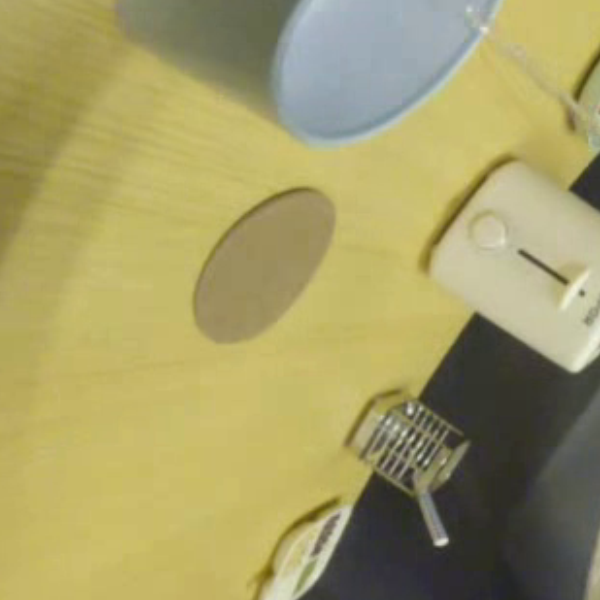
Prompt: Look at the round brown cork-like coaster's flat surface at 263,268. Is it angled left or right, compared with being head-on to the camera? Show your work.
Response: Normal (right, down, forward): (0.68, 0.55, -0.48)
Result: Right

